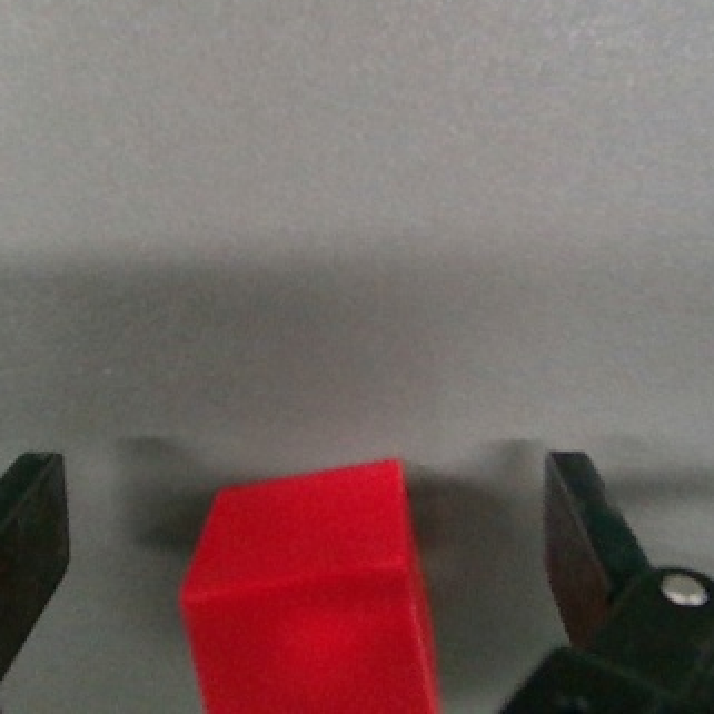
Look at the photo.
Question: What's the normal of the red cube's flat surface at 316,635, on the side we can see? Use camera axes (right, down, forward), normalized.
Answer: x=0.03, y=0.23, z=-0.97

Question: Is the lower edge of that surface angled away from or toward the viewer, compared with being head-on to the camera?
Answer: away

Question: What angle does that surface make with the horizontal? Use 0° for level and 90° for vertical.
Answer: 3 degrees

